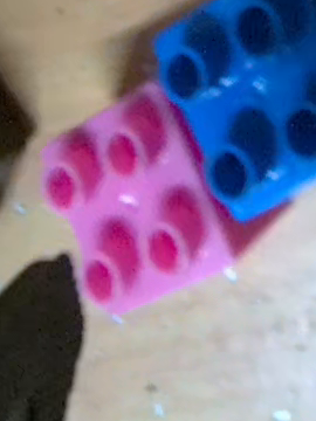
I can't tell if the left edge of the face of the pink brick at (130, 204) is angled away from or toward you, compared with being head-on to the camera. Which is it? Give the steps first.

Normal (right, down, forward): [-0.48, 0.39, -0.79]
Result: Away.

